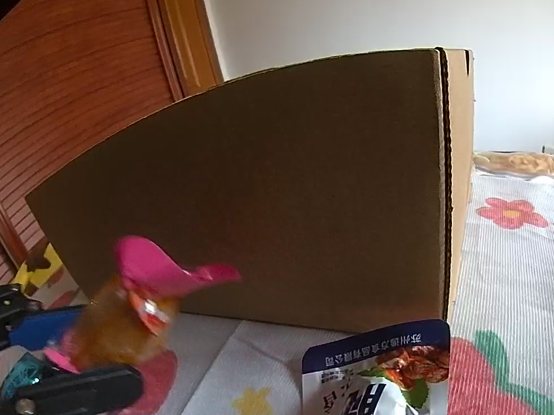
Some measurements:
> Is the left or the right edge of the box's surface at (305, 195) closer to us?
Right.
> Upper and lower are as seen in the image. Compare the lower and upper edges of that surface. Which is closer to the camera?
Upper.
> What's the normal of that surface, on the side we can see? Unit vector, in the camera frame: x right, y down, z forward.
x=-0.44, y=0.49, z=-0.75
